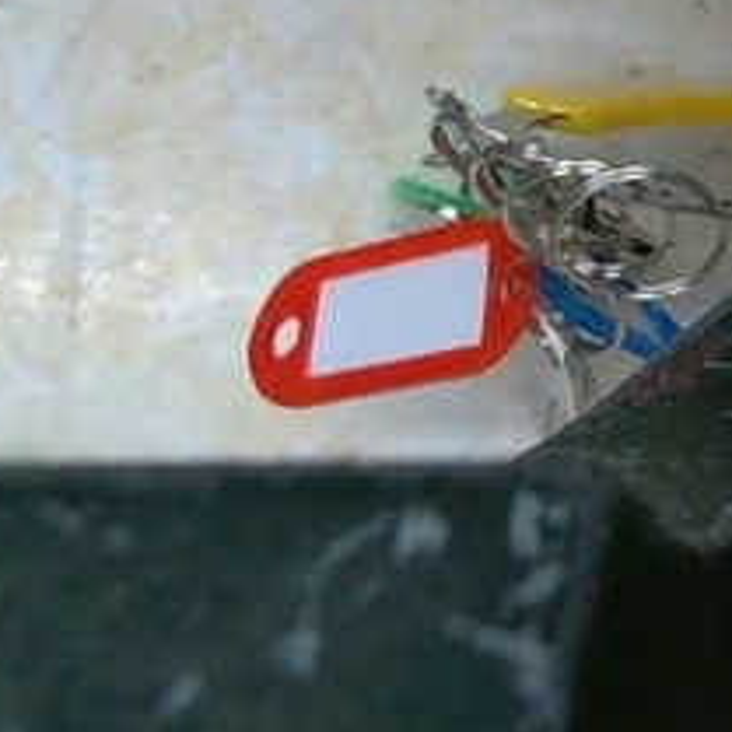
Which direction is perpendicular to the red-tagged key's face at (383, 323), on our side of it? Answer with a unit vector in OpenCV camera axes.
x=-0.70, y=-0.18, z=-0.69
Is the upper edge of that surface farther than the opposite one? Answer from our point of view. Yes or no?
yes
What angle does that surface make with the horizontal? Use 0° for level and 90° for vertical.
42 deg
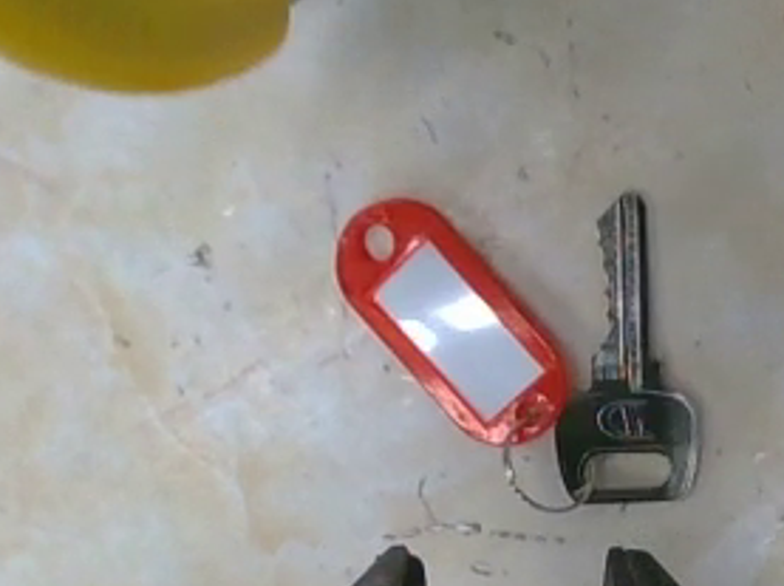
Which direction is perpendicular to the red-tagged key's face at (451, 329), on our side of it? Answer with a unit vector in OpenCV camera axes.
x=-0.21, y=0.06, z=-0.98
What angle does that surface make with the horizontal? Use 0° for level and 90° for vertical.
1 deg
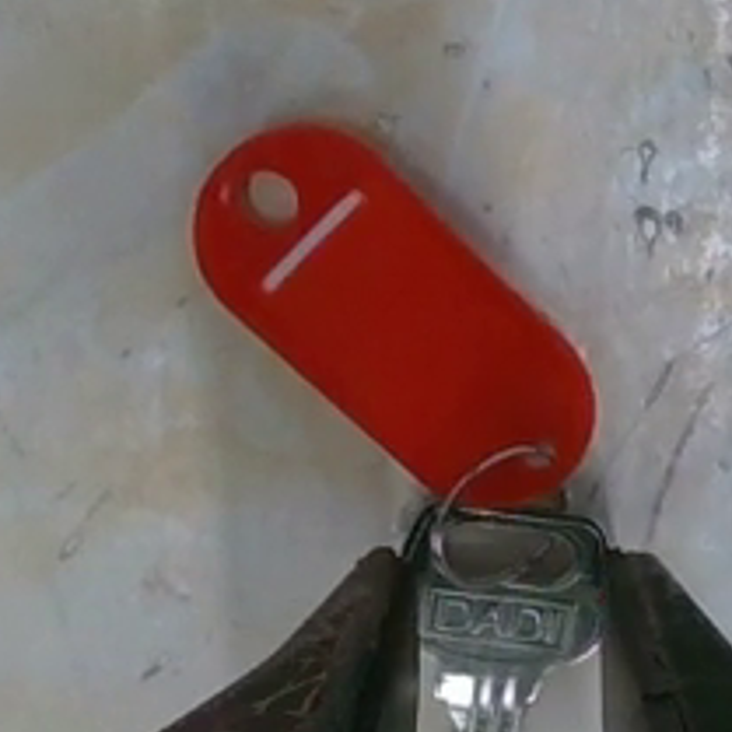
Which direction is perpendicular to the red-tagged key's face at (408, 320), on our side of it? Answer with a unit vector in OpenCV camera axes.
x=-0.07, y=0.30, z=-0.95
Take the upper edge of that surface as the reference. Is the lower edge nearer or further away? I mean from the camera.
further away
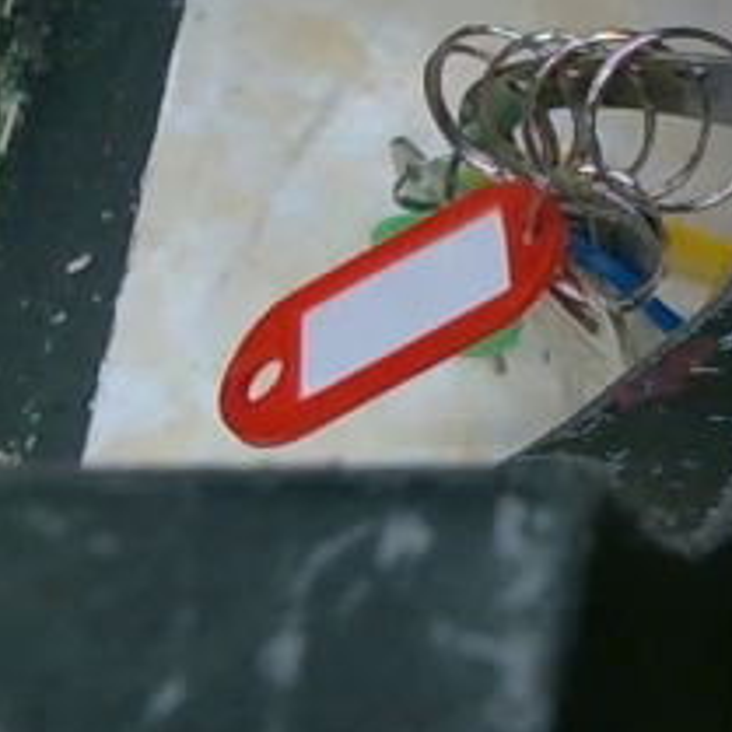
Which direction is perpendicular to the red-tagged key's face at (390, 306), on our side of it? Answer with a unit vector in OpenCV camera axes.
x=-0.57, y=-0.41, z=-0.72
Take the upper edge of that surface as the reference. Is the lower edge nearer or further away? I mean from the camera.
nearer
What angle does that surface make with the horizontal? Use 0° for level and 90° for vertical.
32 deg
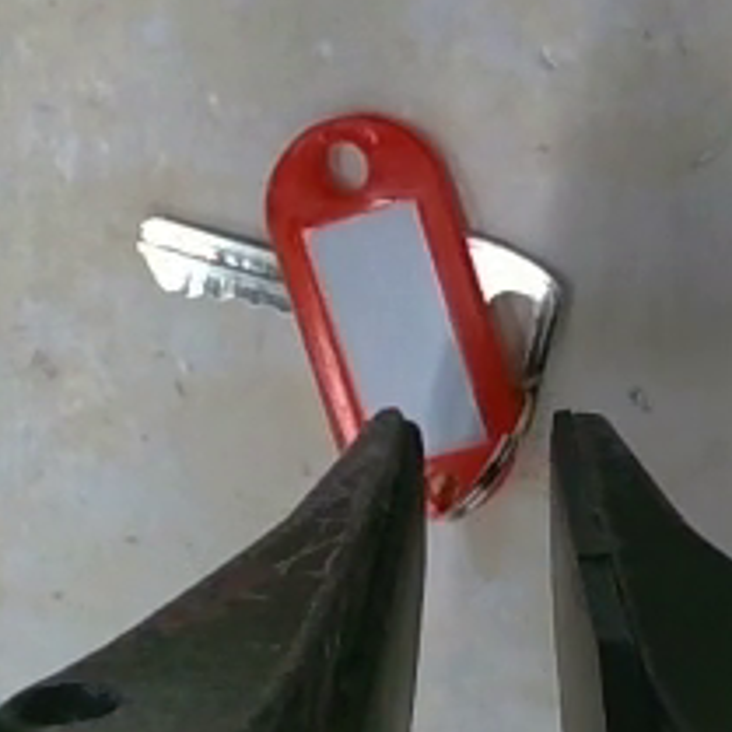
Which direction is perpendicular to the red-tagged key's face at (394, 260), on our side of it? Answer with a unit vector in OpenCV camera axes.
x=-0.34, y=0.25, z=-0.91
